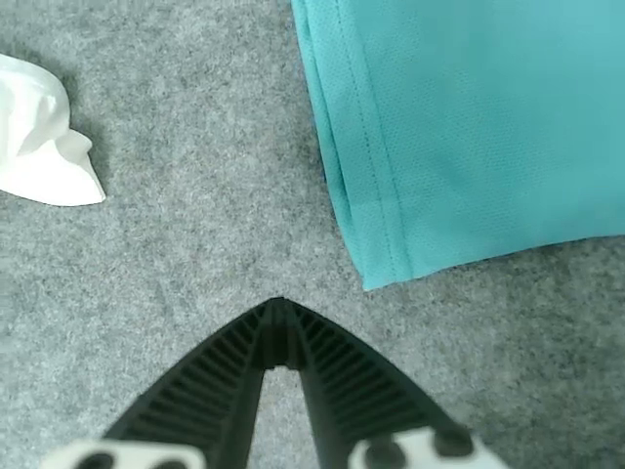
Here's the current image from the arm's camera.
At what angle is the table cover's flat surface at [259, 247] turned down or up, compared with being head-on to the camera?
10 degrees down
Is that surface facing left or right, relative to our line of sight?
left
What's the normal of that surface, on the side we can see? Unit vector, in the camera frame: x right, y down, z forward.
x=-0.10, y=0.15, z=-0.98
